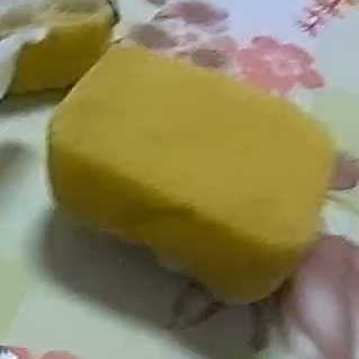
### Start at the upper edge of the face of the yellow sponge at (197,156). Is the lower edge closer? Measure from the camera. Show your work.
Normal (right, down, forward): (0.21, -0.65, -0.73)
Result: Yes.

